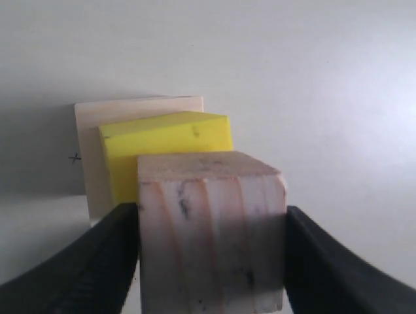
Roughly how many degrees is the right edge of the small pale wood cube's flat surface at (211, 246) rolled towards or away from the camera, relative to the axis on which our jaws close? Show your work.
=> Normal (right, down, forward): [0.19, 0.12, -0.98]
Line between the fingertips: [1.00, 0.00, 0.00]
Result: Away by 11°
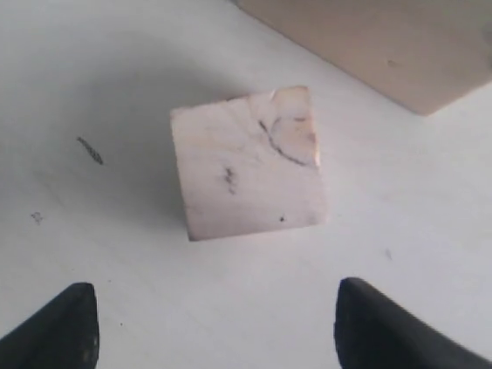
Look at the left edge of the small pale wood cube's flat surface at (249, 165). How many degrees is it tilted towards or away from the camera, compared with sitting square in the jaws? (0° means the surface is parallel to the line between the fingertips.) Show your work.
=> Normal (right, down, forward): [0.01, -0.03, -1.00]
Line between the fingertips: [0.99, 0.02, 0.10]
Result: Away by 5°
